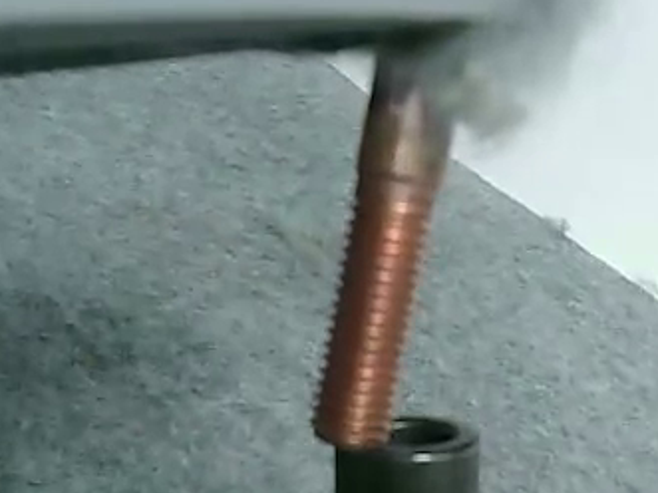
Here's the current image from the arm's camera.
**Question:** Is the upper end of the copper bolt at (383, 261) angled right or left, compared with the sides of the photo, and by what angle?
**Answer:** 11° right

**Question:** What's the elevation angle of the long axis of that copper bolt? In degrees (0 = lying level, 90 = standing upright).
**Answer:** 71°

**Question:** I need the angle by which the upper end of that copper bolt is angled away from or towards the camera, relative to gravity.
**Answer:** 17° away

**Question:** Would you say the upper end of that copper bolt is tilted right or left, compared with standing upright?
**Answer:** Left

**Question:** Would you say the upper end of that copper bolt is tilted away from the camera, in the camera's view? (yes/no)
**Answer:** No

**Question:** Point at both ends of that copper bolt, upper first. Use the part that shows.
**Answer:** (421, 63) and (346, 448)

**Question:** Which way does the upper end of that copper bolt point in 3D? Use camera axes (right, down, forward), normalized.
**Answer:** (0.18, -0.96, -0.21)

